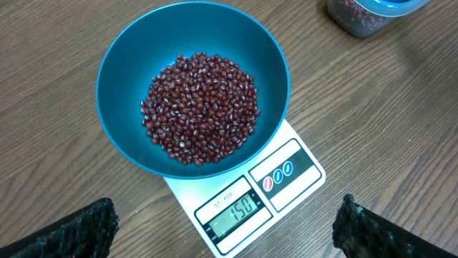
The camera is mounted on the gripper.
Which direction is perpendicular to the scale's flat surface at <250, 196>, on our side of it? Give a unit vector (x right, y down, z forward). x=0.07, y=-0.18, z=-0.98
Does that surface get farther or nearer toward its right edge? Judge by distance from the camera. Farther
